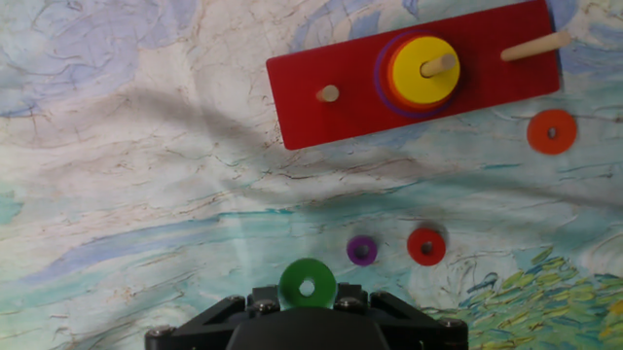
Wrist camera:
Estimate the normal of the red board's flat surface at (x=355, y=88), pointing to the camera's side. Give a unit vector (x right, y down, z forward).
(0.02, 0.11, -0.99)

